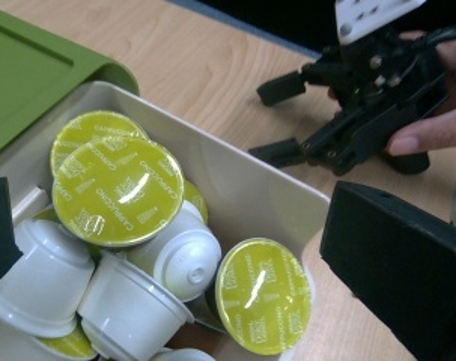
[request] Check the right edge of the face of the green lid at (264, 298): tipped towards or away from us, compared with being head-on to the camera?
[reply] away from us
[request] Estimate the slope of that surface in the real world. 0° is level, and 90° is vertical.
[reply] 24 degrees
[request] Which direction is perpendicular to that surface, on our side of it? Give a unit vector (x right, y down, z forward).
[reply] [0.51, -0.26, -0.82]
